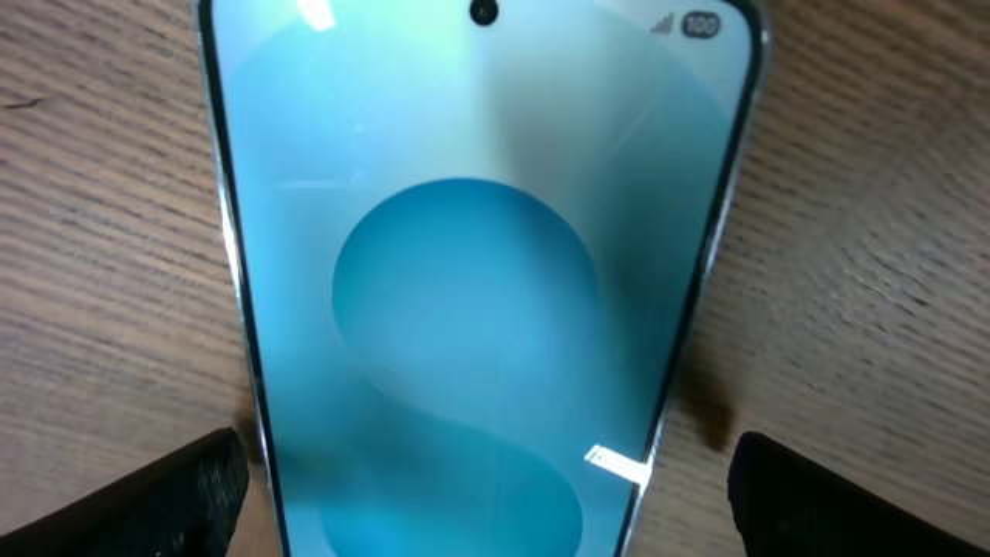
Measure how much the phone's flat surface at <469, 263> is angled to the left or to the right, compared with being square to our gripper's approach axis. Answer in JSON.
{"direction": "right", "degrees": 1}
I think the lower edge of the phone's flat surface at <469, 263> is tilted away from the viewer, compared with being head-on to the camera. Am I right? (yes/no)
Yes
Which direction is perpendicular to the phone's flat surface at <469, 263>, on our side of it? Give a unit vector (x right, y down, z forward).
(0.01, 0.40, -0.92)
